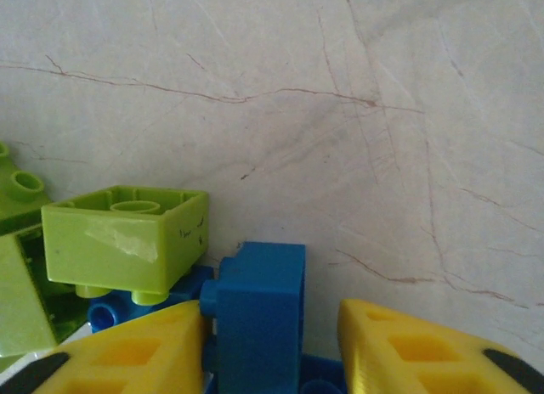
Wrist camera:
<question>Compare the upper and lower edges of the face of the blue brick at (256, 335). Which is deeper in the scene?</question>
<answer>The lower edge.</answer>
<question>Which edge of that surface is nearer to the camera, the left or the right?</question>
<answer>The right edge.</answer>
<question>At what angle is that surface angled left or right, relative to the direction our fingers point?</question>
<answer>7 degrees left.</answer>
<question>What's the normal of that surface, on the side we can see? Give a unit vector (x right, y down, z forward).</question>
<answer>[-0.12, 0.20, -0.97]</answer>
